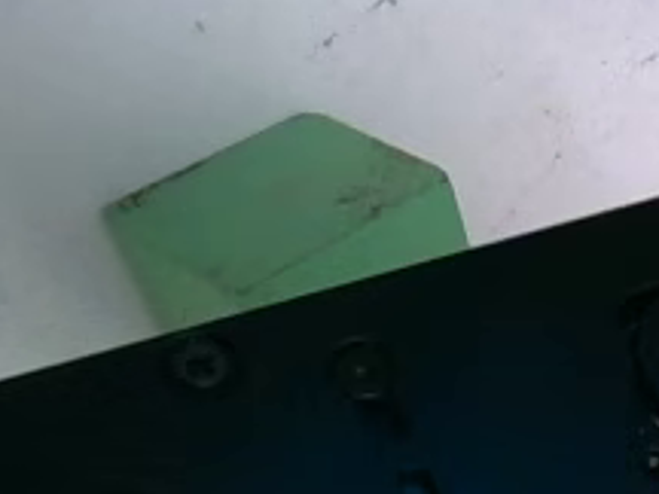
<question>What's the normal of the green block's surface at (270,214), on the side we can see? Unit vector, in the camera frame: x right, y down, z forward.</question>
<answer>[-0.30, -0.81, -0.51]</answer>
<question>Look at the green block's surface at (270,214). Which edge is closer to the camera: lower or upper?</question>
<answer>lower</answer>
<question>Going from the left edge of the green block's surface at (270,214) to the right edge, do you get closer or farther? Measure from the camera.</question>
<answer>closer</answer>
